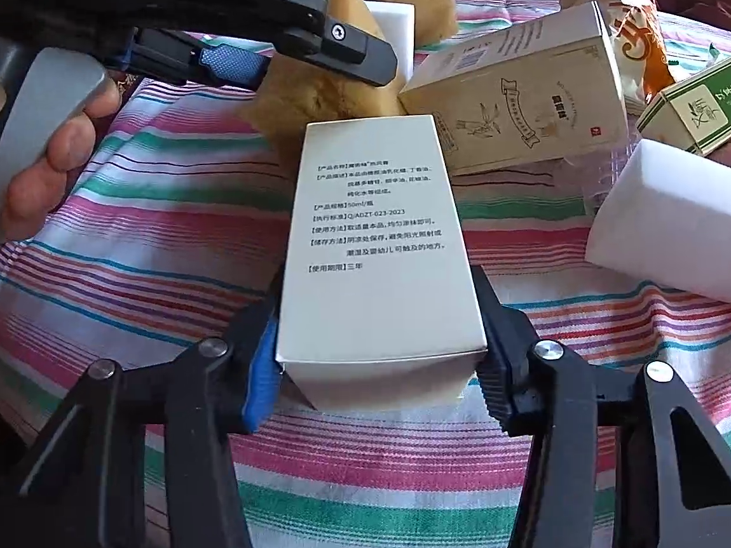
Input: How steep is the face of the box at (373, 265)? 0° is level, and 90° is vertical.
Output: 2 degrees
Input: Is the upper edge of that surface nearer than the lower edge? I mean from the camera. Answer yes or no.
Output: no
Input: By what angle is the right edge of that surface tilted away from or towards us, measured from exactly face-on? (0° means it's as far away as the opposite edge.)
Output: 6 degrees towards us
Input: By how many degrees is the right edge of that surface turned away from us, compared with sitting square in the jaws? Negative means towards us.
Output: -4
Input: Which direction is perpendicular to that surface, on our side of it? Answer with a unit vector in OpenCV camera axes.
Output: [-0.10, -0.50, -0.86]
